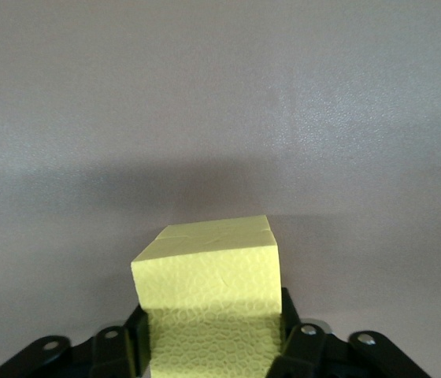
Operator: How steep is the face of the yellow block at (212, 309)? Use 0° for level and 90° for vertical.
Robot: 2°.
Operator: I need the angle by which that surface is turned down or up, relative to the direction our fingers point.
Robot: 1° up.
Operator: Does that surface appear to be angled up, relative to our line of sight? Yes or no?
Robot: No.
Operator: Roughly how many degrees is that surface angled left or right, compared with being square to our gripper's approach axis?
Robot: 2° left.
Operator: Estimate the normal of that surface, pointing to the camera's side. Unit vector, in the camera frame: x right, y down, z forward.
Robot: (-0.09, 0.10, -0.99)
